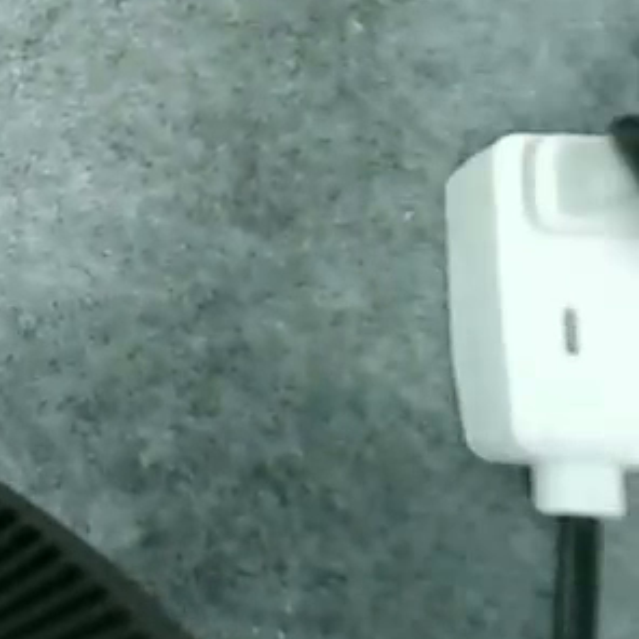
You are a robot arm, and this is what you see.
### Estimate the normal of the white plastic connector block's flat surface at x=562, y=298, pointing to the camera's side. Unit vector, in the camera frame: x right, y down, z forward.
[0.13, -0.04, -0.99]

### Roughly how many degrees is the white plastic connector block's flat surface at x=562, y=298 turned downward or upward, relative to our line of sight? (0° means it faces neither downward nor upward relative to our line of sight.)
Up by 4 degrees

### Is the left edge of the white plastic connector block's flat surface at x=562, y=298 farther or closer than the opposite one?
Closer

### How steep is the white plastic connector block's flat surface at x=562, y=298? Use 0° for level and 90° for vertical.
12 degrees

